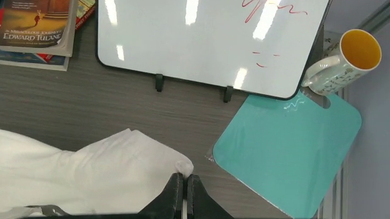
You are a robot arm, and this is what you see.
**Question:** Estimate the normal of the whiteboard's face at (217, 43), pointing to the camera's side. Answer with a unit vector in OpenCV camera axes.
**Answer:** (-0.01, 0.30, -0.96)

